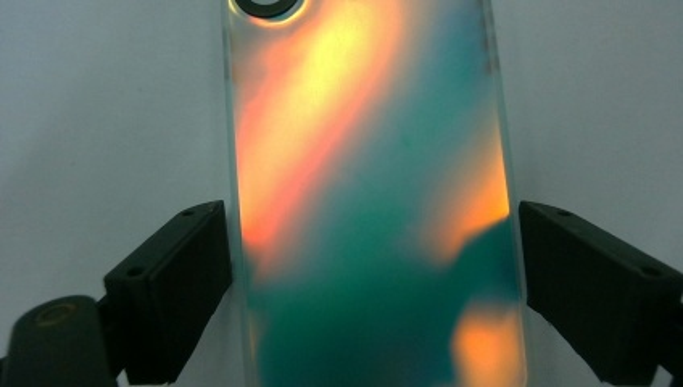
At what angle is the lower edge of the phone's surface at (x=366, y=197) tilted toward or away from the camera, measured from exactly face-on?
3 deg toward the camera.
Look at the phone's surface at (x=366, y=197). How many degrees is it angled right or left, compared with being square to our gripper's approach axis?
2 deg right.
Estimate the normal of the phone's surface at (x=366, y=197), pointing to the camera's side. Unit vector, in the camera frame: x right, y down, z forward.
x=0.03, y=-0.07, z=-1.00
